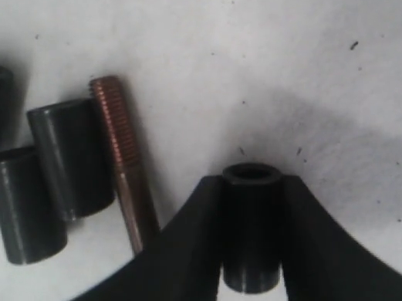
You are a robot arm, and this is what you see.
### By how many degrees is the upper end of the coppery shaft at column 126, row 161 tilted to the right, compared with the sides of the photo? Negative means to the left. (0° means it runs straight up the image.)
-14

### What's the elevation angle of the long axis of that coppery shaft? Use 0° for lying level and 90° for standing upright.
6°

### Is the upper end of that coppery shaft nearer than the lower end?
yes

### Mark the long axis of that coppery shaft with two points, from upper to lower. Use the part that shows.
column 105, row 76 and column 148, row 250

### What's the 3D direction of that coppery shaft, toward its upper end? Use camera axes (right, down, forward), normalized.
x=-0.23, y=-0.96, z=-0.18

